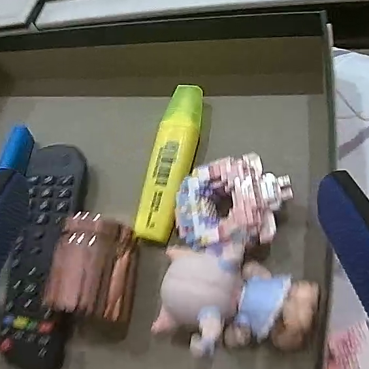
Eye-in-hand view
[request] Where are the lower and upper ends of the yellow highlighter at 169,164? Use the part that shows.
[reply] 145,242 and 193,84
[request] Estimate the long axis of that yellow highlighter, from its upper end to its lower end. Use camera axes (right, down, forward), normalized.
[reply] [-0.26, 0.93, -0.26]
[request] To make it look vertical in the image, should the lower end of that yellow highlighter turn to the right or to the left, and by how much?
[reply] turn it to the right by 17°
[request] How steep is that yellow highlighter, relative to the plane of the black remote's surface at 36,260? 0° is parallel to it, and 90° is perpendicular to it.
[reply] 0°
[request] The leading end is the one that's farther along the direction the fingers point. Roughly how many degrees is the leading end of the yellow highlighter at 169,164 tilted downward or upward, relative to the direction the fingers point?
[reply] upward by 44°
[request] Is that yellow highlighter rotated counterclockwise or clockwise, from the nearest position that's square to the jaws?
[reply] clockwise
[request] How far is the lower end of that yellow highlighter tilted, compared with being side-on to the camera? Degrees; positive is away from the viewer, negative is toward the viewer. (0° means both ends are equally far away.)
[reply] -18
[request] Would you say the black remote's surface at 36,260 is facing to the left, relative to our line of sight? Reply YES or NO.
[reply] YES
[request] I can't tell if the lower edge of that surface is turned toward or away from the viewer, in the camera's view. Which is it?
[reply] toward the viewer
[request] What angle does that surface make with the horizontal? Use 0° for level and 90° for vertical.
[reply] 3°
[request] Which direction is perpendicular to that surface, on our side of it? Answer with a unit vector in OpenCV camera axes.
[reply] [-0.27, -0.33, -0.90]
